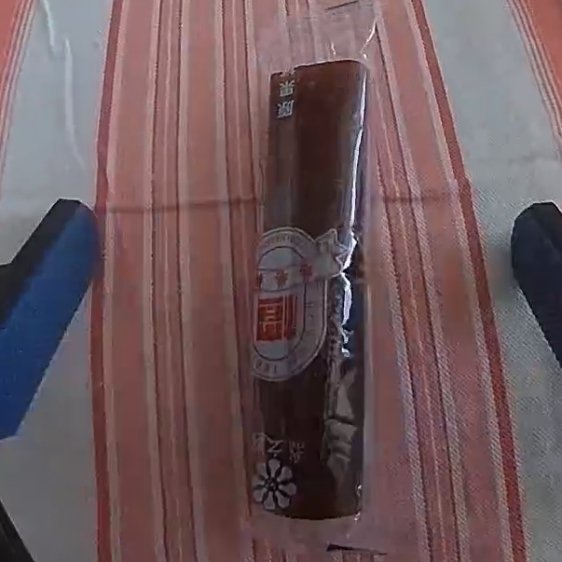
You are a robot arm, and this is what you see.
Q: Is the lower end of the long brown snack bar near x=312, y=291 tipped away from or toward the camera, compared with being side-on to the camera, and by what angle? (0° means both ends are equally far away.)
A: 15 degrees toward
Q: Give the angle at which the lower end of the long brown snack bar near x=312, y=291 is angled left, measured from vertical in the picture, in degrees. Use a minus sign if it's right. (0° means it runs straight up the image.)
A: 0
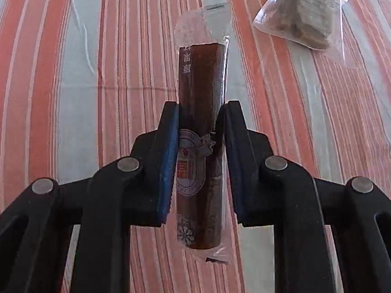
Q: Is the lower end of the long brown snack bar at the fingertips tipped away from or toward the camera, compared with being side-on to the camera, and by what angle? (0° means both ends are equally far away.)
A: 7 degrees away
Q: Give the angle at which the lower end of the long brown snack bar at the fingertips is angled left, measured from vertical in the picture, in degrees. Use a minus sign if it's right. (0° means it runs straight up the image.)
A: 2
